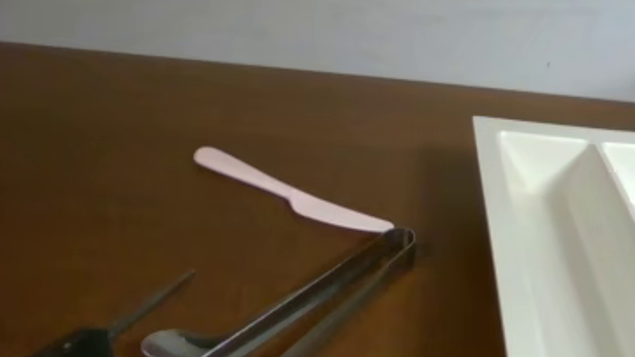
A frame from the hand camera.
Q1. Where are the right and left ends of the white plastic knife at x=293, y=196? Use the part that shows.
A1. x=387, y=238 and x=196, y=151

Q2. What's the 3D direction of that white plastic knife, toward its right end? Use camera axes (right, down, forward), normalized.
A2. [0.79, 0.34, -0.51]

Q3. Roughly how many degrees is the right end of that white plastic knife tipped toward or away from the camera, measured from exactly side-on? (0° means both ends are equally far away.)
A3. Toward by 33°

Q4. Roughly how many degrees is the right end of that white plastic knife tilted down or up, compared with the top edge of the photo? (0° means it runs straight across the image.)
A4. Down by 24°

